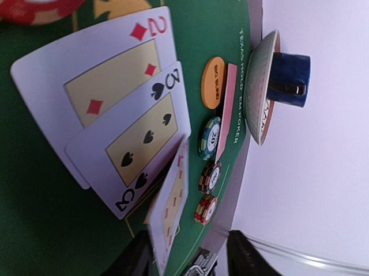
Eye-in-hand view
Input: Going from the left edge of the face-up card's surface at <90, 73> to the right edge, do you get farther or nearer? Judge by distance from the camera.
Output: farther
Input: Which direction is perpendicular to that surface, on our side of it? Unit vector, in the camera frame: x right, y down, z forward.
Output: [0.85, 0.25, -0.47]
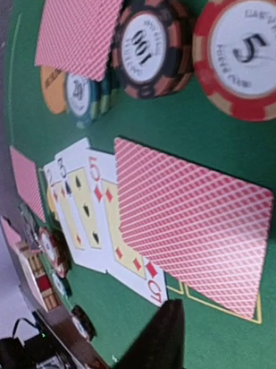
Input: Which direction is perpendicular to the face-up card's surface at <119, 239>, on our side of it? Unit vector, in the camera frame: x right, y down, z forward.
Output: [-0.78, 0.28, -0.55]
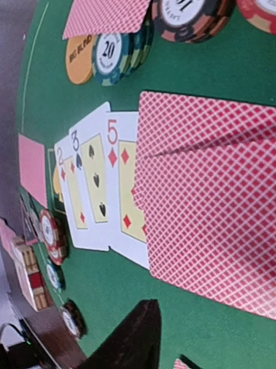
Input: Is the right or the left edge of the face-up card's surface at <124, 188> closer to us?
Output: right
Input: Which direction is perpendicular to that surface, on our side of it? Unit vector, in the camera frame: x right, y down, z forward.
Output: [-0.79, 0.15, -0.59]
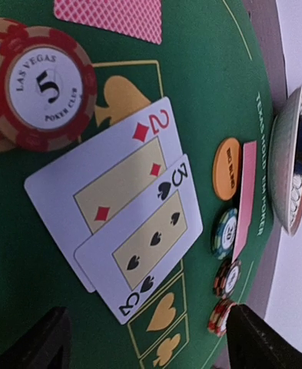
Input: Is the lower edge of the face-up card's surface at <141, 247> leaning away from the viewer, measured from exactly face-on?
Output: yes
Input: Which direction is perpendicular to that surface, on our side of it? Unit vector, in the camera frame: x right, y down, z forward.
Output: [0.75, 0.14, -0.65]
